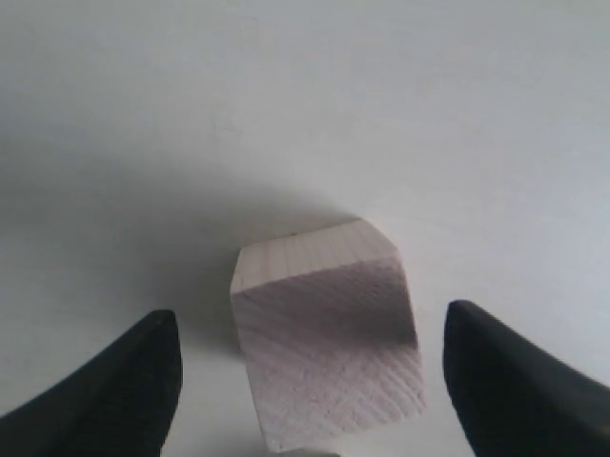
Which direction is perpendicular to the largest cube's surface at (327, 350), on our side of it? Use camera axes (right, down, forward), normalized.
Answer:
(0.06, 0.17, -0.98)
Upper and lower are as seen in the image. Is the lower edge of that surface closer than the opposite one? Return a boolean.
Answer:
False
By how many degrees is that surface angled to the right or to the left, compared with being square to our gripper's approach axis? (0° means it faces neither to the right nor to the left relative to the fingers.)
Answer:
Right by 2 degrees.
